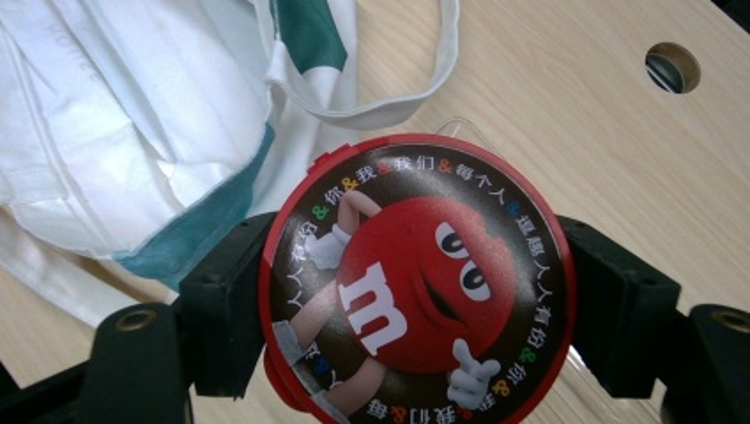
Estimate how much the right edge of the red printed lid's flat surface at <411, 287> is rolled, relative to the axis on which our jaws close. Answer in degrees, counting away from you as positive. 0
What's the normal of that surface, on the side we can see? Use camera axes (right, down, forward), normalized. x=0.01, y=-0.08, z=-1.00
